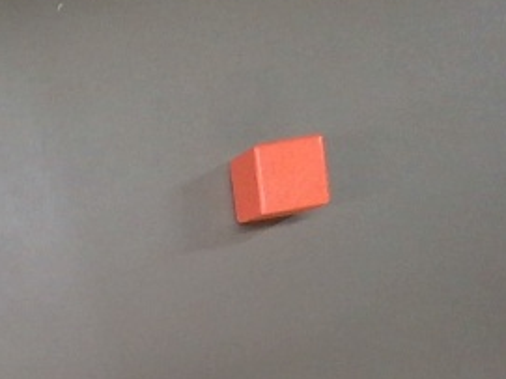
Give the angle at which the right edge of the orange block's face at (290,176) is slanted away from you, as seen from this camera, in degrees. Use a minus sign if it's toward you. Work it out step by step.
Normal (right, down, forward): [0.31, -0.13, -0.94]
Result: 21
